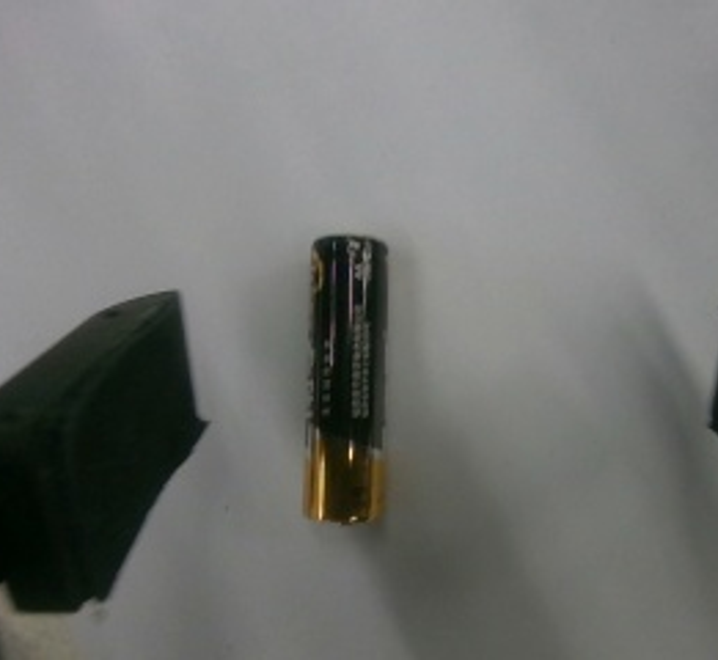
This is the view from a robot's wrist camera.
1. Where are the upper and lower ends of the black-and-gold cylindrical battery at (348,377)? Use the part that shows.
(347,235) and (349,524)
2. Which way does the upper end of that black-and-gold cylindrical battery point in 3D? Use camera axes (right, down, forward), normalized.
x=-0.01, y=-1.00, z=0.05
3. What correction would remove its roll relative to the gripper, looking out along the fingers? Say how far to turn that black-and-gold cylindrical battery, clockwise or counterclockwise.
Turn it clockwise by 1 degree
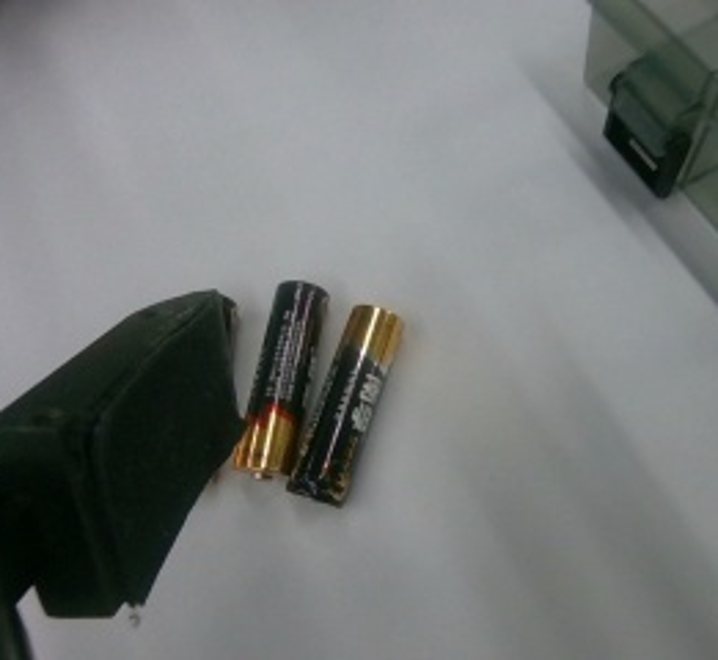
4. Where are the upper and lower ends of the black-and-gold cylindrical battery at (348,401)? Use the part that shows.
(380,309) and (313,498)
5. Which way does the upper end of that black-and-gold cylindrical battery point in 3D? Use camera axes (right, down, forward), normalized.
x=0.33, y=-0.91, z=0.26
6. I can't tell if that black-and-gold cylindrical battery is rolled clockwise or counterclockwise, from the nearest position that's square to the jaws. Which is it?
Clockwise
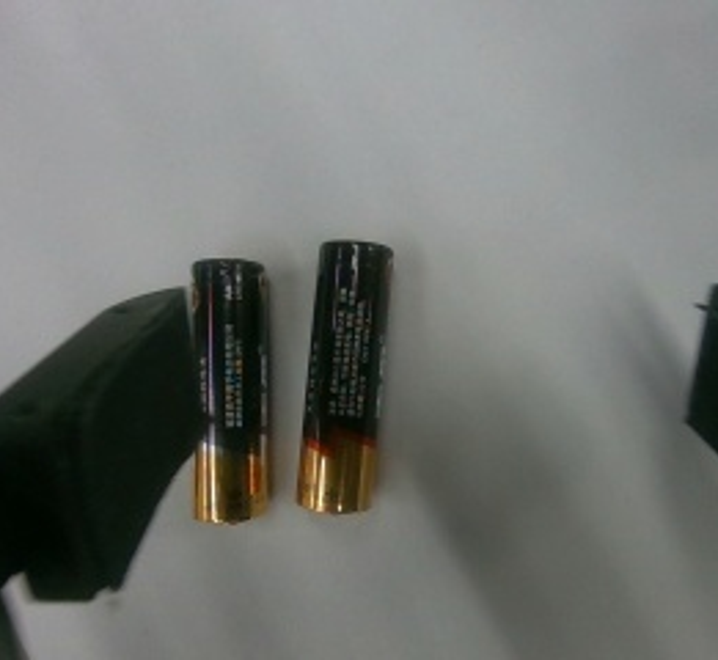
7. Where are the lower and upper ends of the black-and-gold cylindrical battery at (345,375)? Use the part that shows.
(333,513) and (356,242)
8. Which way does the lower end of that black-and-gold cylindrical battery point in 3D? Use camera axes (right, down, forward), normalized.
x=-0.09, y=1.00, z=0.05
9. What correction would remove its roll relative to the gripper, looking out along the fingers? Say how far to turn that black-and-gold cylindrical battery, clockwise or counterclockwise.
Turn it counterclockwise by 5 degrees
